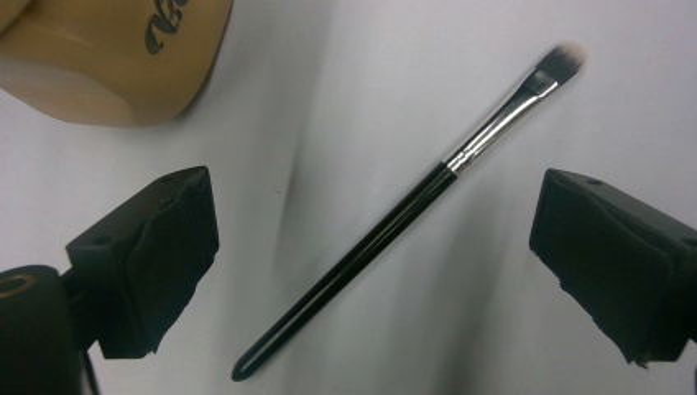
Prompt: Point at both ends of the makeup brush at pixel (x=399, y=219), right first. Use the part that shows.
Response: (x=577, y=45) and (x=232, y=379)

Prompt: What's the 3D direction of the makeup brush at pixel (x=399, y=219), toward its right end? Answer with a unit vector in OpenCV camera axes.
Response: [0.70, -0.70, -0.13]

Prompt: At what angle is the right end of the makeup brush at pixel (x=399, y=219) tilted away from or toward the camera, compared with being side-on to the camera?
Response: 6° toward

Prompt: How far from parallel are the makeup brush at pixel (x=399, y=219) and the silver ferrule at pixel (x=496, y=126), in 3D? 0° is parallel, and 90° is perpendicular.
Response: 2°

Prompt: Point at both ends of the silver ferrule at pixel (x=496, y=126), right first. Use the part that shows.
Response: (x=548, y=76) and (x=450, y=169)

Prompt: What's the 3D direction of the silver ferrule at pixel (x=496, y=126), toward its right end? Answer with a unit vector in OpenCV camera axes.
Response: [0.70, -0.70, -0.16]

